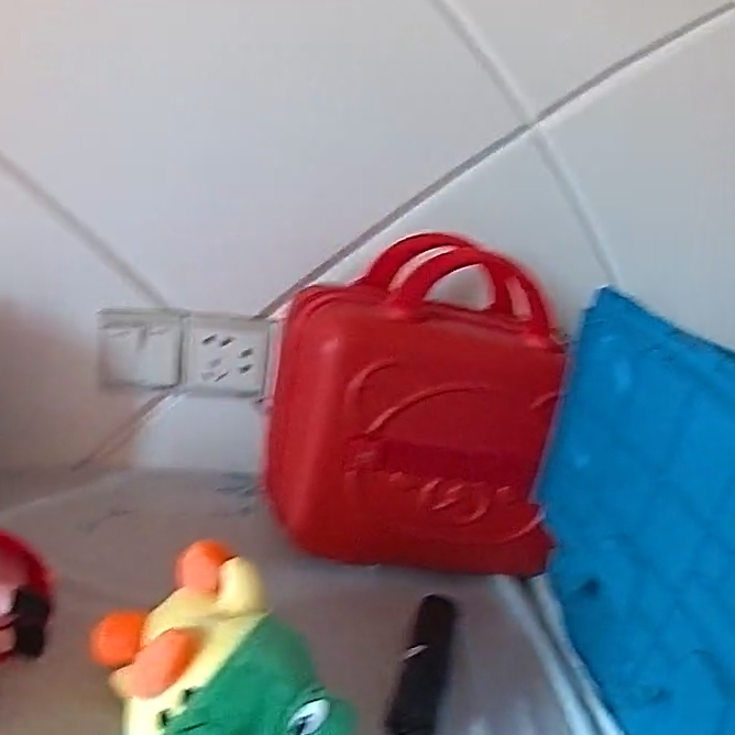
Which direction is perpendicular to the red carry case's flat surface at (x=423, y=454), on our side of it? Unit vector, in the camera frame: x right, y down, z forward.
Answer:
[0.25, 0.29, -0.92]
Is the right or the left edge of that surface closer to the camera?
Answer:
the left edge
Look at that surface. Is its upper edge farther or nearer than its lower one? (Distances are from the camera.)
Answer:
nearer
